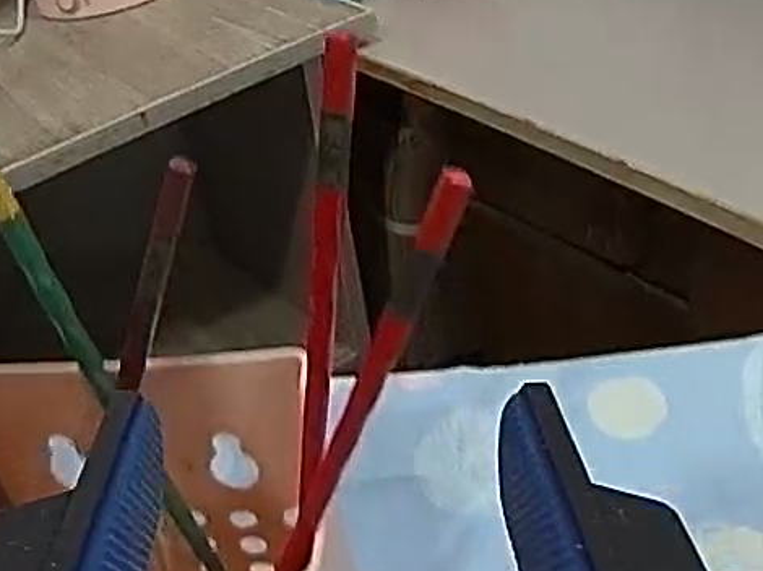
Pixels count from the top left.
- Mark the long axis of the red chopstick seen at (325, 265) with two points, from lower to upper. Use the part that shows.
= (308, 499) and (342, 31)
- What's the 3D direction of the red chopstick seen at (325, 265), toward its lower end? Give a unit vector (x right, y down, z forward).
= [-0.09, 0.92, 0.38]
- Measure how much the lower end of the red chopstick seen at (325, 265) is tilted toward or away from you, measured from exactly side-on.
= away by 23 degrees
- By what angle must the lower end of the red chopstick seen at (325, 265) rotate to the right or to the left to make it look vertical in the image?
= turn it right by 4 degrees
